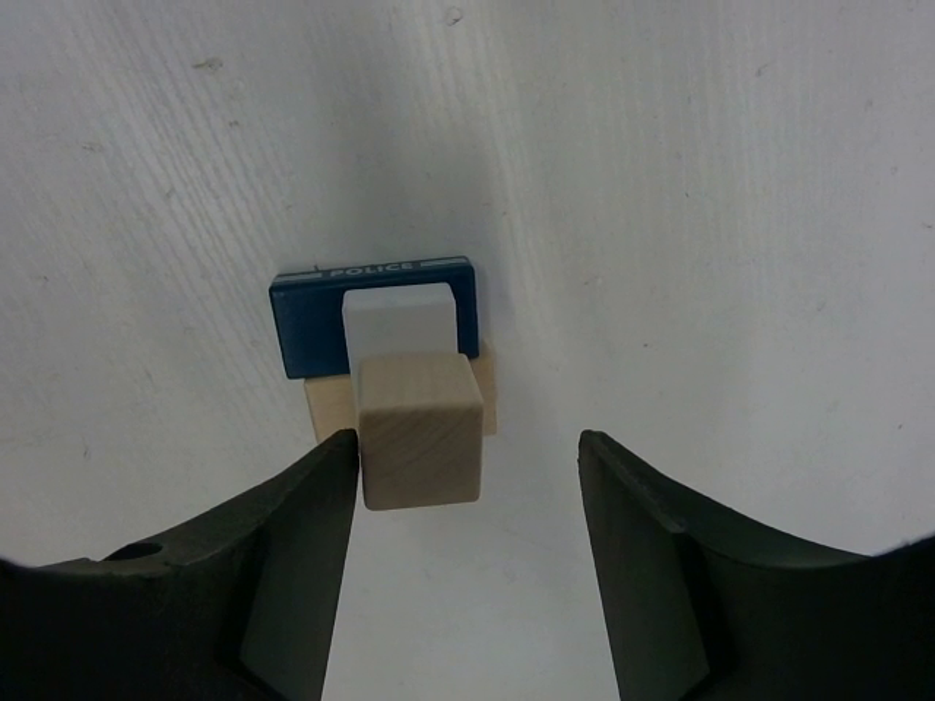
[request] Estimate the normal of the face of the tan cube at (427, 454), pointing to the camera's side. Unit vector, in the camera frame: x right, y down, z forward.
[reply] [0.16, 0.30, -0.94]
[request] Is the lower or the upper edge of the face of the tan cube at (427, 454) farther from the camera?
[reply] The lower edge
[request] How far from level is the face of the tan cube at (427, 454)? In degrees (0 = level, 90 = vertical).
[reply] 7 deg
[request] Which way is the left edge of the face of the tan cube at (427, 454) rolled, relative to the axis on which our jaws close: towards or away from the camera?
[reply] Towards
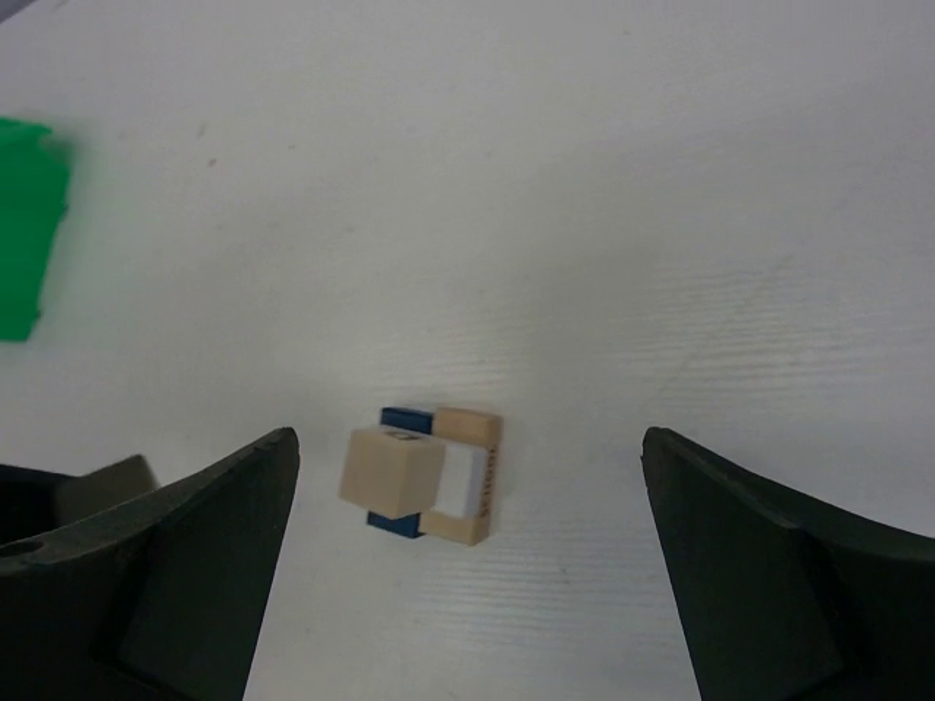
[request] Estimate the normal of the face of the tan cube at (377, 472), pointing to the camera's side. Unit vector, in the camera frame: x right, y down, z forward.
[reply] [-0.49, -0.13, -0.86]
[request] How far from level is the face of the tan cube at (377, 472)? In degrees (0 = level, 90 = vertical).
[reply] 3 deg
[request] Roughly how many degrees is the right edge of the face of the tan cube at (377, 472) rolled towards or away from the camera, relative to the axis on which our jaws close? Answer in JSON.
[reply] {"direction": "towards", "degrees": 28}
